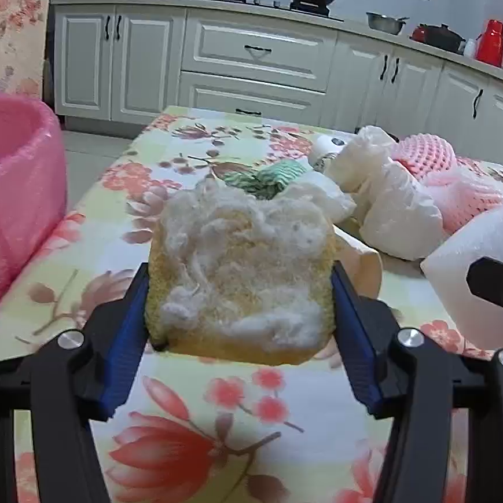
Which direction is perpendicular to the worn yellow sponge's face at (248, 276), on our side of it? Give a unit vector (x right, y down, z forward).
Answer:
x=0.08, y=-0.39, z=-0.92
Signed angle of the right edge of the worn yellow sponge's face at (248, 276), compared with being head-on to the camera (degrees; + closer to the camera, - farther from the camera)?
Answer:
-4
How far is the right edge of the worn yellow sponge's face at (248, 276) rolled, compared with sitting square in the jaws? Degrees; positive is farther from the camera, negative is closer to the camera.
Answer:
2
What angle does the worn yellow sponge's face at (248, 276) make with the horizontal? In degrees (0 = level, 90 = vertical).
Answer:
28 degrees
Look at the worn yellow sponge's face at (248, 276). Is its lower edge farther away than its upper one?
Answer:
nope
